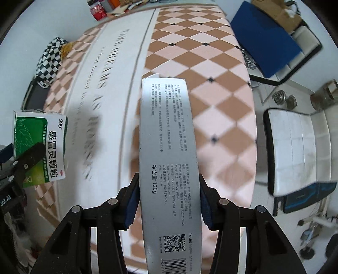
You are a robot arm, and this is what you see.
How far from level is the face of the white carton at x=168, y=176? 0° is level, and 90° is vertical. 18°
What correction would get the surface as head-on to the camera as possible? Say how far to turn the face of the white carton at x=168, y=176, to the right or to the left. turn it 7° left
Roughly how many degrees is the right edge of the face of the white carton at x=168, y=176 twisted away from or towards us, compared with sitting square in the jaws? 6° away
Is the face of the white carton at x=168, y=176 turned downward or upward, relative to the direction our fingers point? up
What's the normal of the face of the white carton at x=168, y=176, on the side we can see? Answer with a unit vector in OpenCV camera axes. (0.12, -0.35, -0.93)
